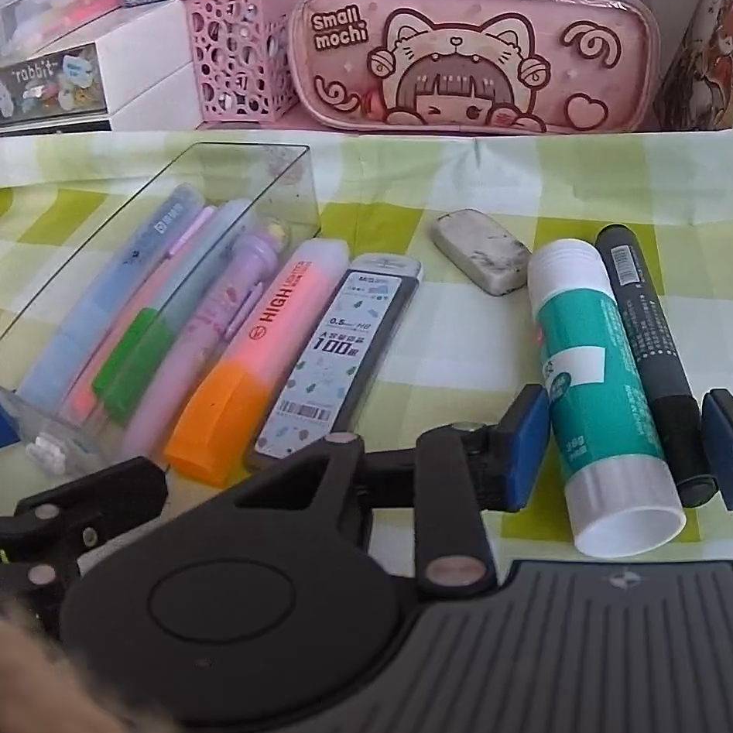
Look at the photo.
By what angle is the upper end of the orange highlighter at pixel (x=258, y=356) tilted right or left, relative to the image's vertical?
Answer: 32 deg right
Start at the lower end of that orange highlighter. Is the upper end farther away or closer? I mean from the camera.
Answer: Farther away
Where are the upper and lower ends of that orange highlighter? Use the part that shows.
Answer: (x=339, y=237) and (x=188, y=479)
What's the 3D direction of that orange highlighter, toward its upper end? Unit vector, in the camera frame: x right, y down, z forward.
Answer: x=0.37, y=-0.72, z=0.58
